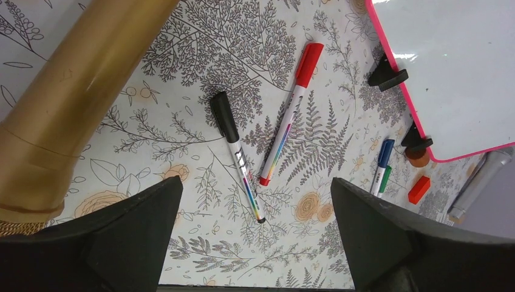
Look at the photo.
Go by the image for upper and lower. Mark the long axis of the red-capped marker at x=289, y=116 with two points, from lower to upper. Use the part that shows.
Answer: x=263, y=185 and x=316, y=42
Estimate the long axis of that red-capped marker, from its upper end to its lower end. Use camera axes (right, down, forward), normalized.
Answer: x=-0.33, y=0.93, z=0.13
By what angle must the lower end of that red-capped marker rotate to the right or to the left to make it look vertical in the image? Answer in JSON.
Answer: {"turn": "right", "degrees": 20}
